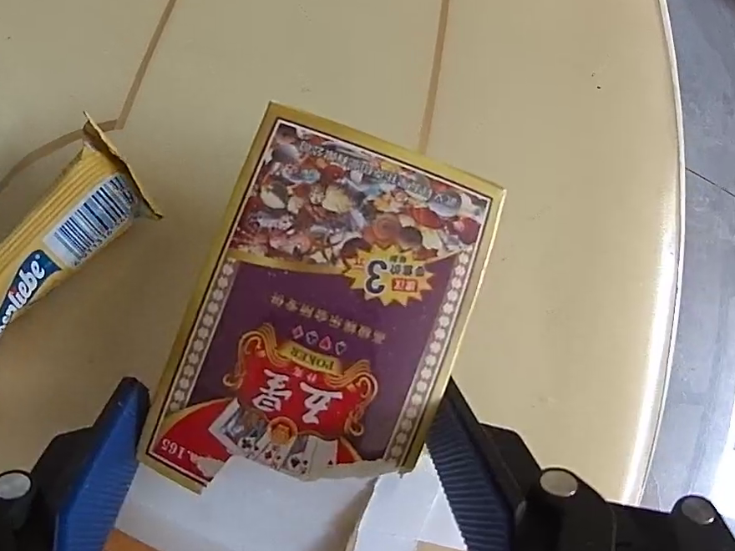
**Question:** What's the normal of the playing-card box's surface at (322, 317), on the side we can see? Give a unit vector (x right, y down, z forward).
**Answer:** [0.09, -0.07, -0.99]

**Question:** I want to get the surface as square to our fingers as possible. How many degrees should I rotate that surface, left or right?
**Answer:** Turn it 5 degrees right.

